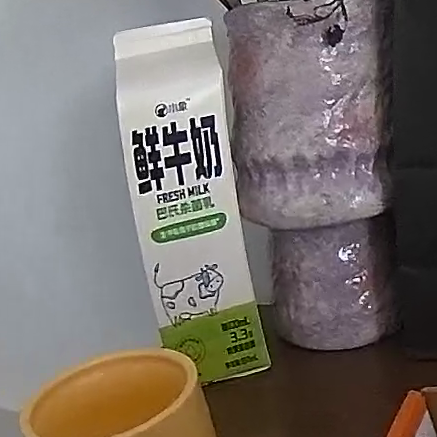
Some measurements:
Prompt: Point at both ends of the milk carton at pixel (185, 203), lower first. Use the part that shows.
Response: (223, 381) and (166, 22)

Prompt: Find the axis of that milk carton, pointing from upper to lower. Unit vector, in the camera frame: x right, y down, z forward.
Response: (0.18, 0.97, 0.18)

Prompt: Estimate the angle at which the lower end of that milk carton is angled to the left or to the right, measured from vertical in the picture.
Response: right by 9 degrees

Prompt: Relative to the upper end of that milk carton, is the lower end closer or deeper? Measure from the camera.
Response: deeper

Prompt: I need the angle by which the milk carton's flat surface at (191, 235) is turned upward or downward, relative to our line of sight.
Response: down by 12 degrees

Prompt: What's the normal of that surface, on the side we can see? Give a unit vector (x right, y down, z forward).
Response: (0.13, 0.18, -0.97)

